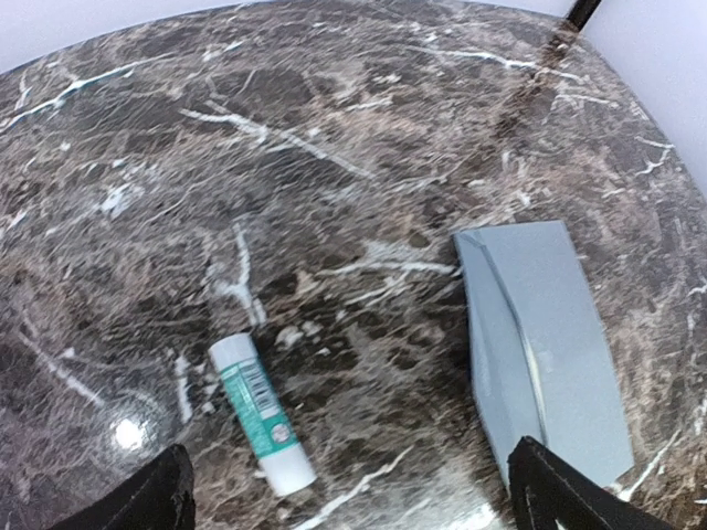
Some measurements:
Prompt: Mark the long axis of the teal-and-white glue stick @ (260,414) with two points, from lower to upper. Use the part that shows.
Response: (298,490) and (226,337)

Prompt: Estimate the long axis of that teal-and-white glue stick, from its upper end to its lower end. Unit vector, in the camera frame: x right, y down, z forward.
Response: x=0.45, y=0.86, z=-0.25

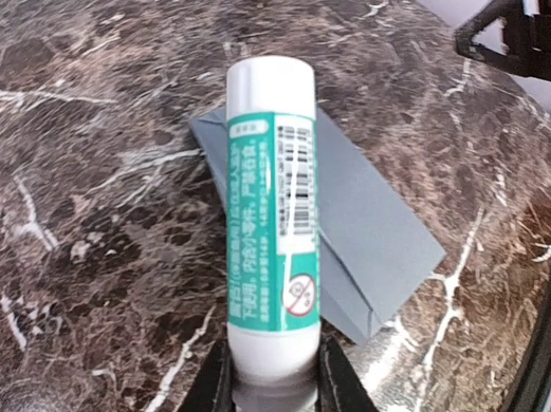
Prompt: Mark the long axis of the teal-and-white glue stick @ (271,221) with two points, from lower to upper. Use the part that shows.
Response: (276,387) and (267,56)

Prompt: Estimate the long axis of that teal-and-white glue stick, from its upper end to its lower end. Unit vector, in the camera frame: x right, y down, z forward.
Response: x=0.03, y=1.00, z=-0.03

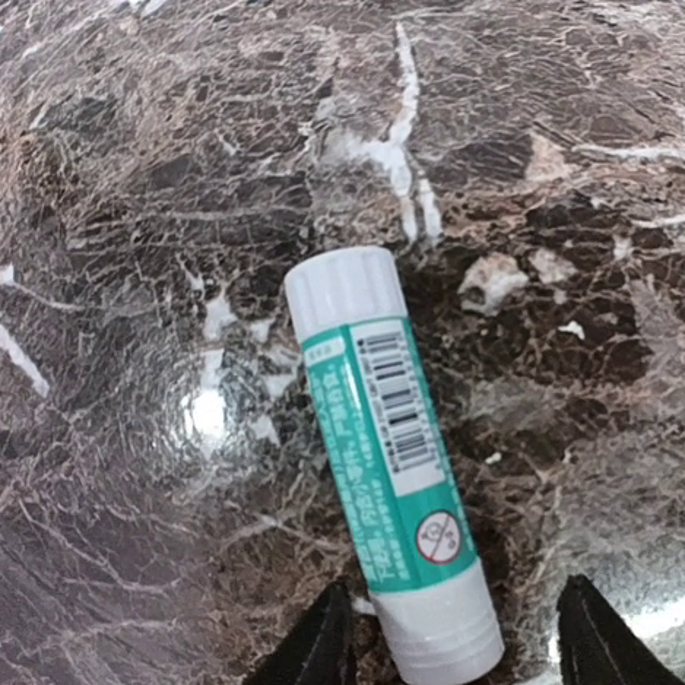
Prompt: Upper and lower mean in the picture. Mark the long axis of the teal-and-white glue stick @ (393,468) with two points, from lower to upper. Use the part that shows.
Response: (465,682) and (333,251)

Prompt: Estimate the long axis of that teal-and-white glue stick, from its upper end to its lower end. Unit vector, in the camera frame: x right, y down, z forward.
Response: x=0.26, y=0.96, z=-0.15

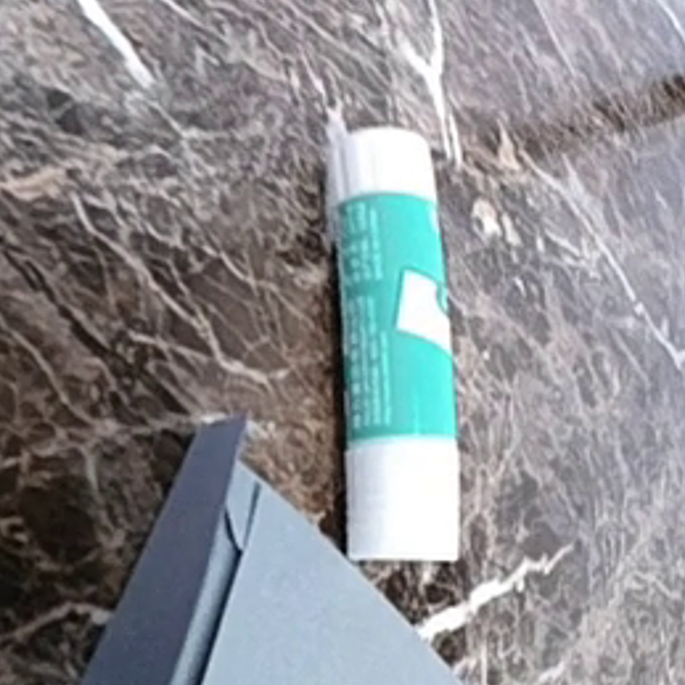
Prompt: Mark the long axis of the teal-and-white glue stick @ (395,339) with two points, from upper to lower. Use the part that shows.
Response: (369,119) and (404,559)

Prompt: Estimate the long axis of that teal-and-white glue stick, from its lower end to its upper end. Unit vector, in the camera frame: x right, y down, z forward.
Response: x=-0.05, y=-0.97, z=0.26

